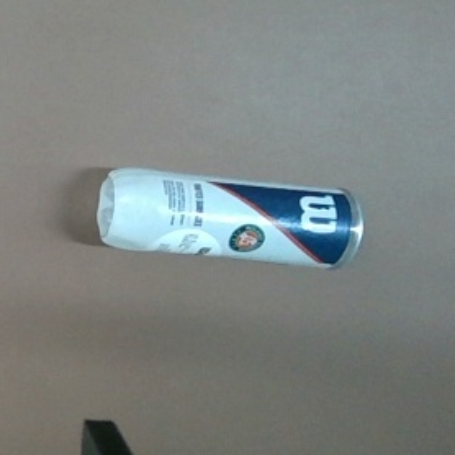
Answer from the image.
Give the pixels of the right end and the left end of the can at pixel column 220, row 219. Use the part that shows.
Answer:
column 362, row 234 and column 98, row 206
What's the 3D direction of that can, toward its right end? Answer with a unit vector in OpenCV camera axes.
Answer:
(0.92, 0.10, 0.39)
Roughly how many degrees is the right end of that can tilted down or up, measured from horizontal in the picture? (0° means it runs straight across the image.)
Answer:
6° down.
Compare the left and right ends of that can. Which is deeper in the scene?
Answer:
Right.
